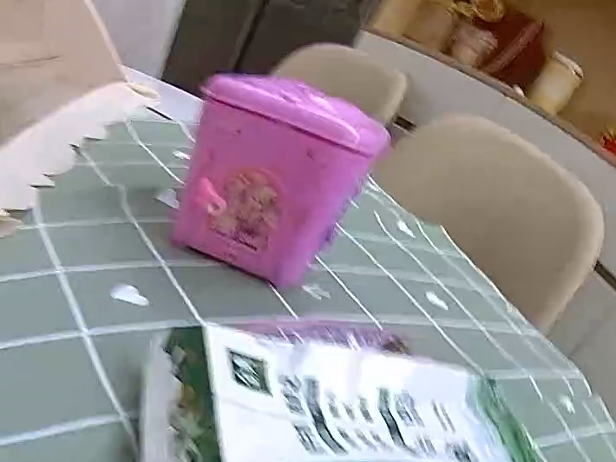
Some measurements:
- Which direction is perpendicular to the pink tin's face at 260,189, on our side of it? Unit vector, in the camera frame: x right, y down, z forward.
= (-0.27, 0.35, -0.90)
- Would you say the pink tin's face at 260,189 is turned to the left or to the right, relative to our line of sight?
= left
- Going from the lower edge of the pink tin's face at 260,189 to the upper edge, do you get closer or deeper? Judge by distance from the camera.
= closer
